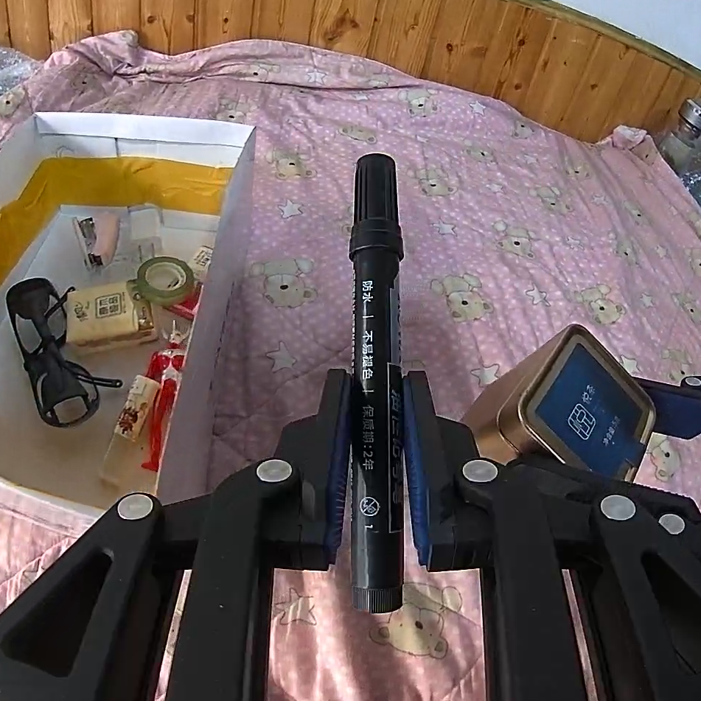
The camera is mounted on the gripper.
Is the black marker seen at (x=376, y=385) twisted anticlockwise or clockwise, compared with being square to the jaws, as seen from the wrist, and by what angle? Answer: 0 degrees
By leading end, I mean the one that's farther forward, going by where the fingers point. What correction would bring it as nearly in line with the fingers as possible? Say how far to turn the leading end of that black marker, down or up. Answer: Turn it down by 52 degrees
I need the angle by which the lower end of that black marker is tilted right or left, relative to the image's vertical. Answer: 0 degrees
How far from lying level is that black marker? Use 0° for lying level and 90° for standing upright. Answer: 20 degrees
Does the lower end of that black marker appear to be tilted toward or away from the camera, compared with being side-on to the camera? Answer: Toward
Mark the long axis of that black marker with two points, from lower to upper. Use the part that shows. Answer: (x=376, y=612) and (x=376, y=154)
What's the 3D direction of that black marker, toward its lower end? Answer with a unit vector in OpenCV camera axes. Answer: (-0.02, 0.98, -0.21)
